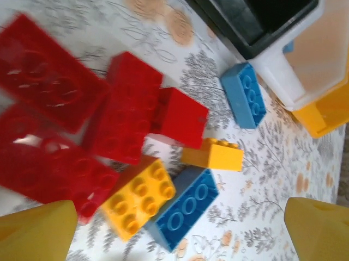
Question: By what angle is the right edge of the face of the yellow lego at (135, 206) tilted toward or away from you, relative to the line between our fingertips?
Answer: 42 degrees away

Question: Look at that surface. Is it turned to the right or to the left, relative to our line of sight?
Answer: right

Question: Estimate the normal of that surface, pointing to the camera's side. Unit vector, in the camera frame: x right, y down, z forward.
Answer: x=0.66, y=0.01, z=-0.75

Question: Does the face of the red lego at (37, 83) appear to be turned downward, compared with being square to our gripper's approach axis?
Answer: no

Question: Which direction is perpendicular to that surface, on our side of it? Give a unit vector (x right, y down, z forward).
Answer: x=0.64, y=0.05, z=-0.76

